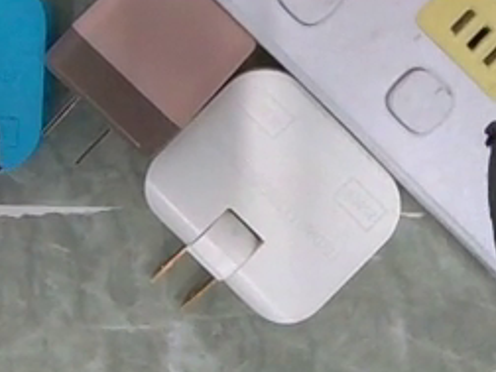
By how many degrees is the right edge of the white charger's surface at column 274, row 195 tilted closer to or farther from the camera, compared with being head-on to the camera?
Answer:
Farther from the camera by 3 deg.
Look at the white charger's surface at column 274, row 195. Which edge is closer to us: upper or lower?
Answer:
The upper edge.
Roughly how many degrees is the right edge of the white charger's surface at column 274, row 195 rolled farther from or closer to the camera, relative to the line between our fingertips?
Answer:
Farther from the camera by 3 deg.
